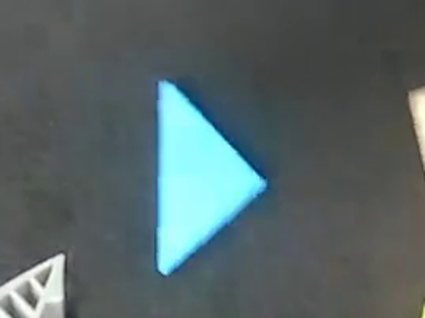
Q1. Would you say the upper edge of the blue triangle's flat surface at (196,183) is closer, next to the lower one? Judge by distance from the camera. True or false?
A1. true

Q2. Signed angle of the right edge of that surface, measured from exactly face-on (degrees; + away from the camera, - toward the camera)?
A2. -5

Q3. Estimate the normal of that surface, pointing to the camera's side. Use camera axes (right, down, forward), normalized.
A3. x=-0.06, y=0.11, z=-0.99

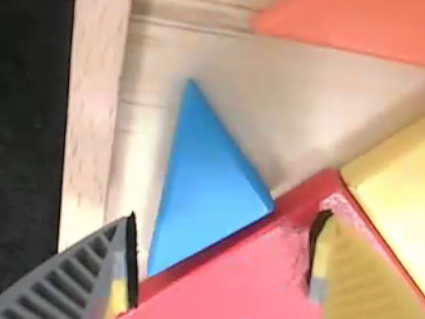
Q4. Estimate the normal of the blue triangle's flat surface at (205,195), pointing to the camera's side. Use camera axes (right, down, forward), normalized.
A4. x=0.01, y=0.42, z=-0.91

